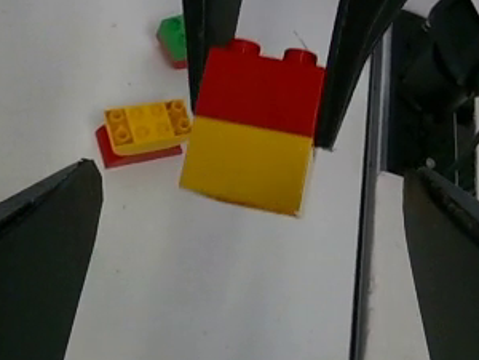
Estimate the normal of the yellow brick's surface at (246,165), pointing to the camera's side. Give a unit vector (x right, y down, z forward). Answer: (-0.12, -0.08, -0.99)
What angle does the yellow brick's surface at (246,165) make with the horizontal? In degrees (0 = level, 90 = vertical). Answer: 32°.
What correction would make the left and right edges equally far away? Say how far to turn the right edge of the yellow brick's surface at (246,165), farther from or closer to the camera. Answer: Turn it 6° farther from the camera.
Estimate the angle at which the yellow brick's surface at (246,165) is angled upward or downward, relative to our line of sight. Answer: 6° up.
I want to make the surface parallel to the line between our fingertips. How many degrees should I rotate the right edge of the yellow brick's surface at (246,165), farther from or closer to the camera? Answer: Turn it 3° farther from the camera.
